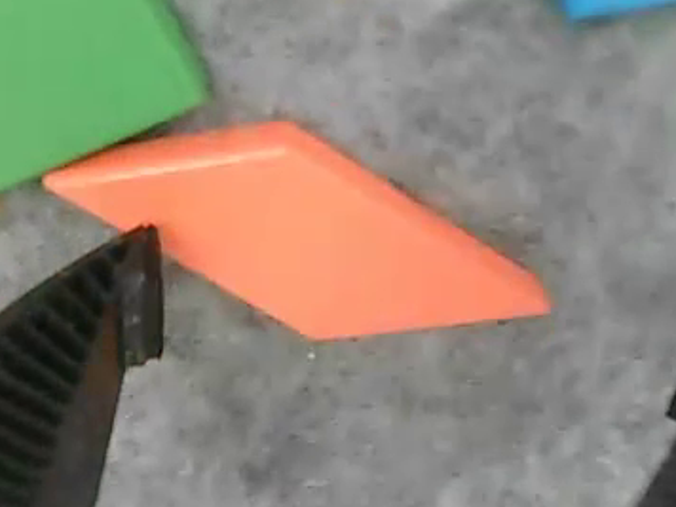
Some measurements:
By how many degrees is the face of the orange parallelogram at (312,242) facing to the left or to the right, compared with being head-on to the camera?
Right by 4°.
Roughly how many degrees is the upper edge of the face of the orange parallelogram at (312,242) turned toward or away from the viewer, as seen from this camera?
Toward by 37°.
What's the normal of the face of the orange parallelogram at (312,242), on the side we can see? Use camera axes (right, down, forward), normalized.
[0.08, 0.61, -0.79]
